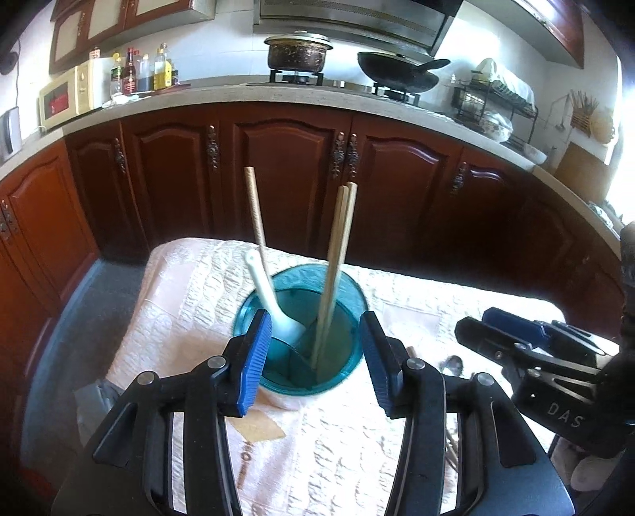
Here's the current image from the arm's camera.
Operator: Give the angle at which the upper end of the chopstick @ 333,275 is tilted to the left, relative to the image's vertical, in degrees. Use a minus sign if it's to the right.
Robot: -11
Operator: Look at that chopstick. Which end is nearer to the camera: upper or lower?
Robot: The upper end.
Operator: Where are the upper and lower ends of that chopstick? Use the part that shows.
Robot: 349,181 and 314,369
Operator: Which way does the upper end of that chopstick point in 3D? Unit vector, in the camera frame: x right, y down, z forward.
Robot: [0.16, -0.97, -0.20]
